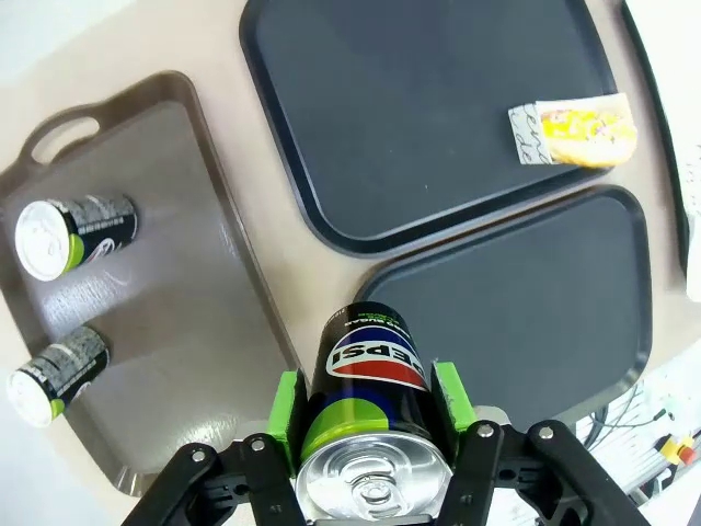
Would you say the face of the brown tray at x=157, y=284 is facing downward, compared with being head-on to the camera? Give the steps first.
Normal (right, down, forward): [0.08, 0.23, -0.97]
Result: yes
